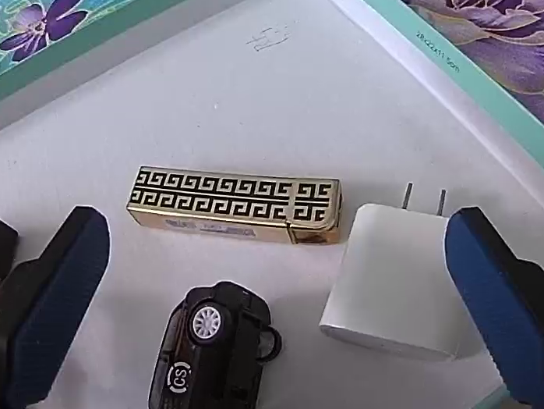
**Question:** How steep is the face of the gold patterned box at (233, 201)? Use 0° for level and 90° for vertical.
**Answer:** 1 degree

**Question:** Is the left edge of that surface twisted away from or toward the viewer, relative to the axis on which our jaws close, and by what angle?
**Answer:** 11 degrees away from the viewer

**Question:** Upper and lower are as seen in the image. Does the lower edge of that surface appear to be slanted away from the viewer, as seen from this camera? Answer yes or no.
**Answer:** no

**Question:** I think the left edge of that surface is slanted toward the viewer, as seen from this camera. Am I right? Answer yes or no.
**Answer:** no

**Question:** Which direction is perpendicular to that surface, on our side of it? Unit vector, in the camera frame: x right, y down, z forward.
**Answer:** x=-0.19, y=-0.42, z=-0.89

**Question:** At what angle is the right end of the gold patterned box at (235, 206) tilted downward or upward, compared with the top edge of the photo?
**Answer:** 5 degrees downward

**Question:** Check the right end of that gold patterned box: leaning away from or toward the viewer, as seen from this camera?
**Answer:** toward the viewer

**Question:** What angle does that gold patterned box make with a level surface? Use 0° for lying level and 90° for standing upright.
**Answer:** 0 degrees

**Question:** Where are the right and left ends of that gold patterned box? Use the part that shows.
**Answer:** (341, 214) and (128, 194)

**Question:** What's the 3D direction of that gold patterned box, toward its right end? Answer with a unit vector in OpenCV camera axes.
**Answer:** x=0.97, y=0.07, z=-0.24

